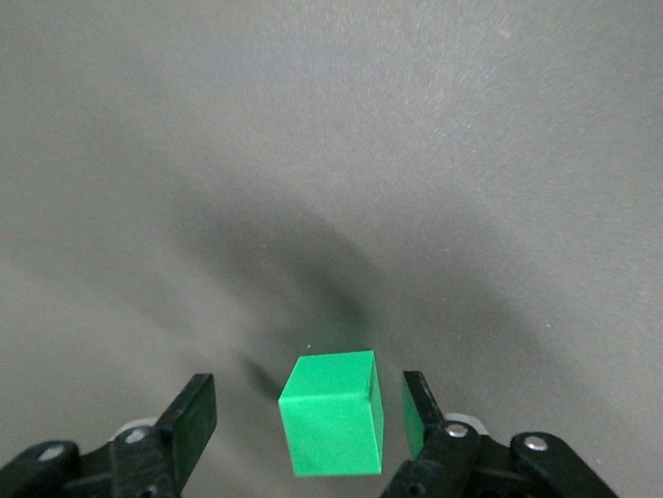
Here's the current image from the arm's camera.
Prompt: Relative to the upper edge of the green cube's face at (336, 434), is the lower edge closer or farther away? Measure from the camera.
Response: farther away

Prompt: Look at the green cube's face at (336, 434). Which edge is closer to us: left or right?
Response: right

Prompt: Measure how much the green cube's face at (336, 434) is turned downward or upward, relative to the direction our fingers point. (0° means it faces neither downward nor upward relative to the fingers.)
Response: 6° down

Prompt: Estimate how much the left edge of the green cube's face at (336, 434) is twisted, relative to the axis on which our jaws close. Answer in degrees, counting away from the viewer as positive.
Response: 9

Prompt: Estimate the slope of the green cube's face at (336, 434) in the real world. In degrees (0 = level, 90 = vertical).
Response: 2°

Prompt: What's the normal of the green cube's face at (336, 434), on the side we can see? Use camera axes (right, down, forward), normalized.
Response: [-0.16, 0.18, -0.97]

